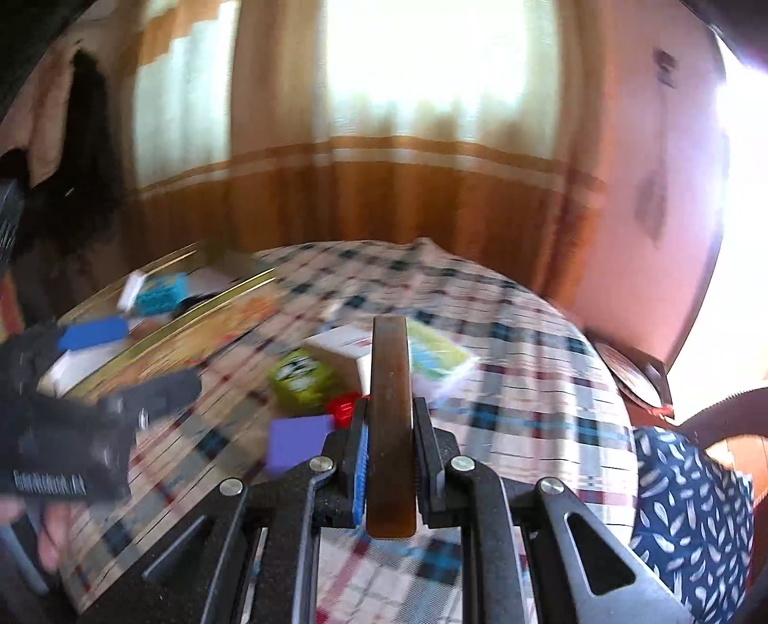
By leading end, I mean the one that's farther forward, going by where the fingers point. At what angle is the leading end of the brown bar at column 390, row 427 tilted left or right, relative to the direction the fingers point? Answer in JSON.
{"direction": "none", "degrees": 0}
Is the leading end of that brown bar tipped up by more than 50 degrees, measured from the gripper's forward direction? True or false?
False
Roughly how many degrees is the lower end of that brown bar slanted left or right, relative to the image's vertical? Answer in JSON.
{"direction": "none", "degrees": 0}
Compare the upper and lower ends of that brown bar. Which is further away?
Upper
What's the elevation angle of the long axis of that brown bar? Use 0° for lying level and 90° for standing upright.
15 degrees
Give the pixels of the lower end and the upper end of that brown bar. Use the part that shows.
column 390, row 538 and column 391, row 315
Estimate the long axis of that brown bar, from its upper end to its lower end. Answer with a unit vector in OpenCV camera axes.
x=-0.02, y=0.72, z=-0.70
